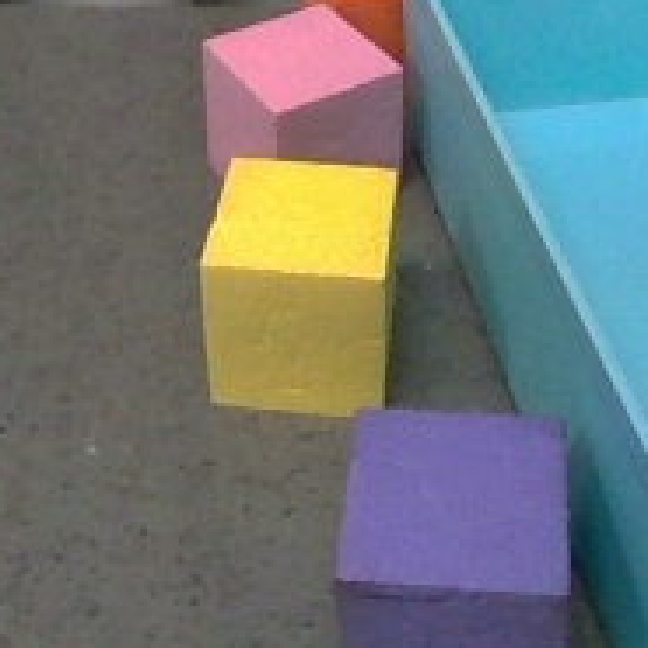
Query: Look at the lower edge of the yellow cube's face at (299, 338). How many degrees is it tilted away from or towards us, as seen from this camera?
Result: 47 degrees away
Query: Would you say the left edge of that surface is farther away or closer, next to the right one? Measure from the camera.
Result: Farther away
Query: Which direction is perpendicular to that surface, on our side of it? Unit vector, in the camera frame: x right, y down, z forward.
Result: [-0.13, 0.71, -0.69]
